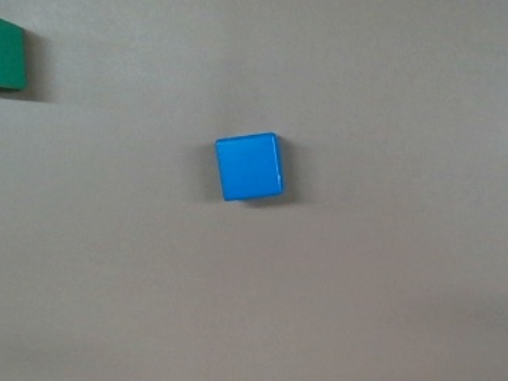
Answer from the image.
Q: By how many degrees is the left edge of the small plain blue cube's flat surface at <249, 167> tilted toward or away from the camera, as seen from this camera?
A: Away from the camera by 9 deg.
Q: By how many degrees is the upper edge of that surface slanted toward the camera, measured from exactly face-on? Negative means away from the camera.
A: 2
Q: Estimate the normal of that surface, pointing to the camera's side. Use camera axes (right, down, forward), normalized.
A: (-0.15, 0.08, -0.99)
